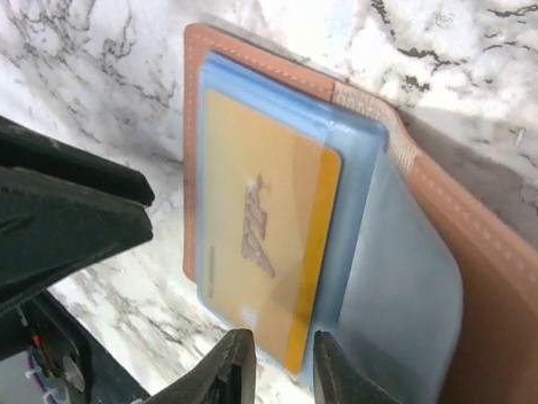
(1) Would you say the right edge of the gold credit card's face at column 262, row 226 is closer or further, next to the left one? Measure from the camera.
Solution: closer
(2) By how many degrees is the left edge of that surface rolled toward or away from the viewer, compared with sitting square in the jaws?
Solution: away from the viewer by 43 deg
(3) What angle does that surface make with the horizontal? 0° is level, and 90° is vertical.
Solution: 1 deg
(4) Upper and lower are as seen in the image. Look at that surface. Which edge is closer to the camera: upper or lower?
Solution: the upper edge
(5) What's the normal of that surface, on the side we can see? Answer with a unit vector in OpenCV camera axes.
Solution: x=-0.72, y=0.26, z=-0.65
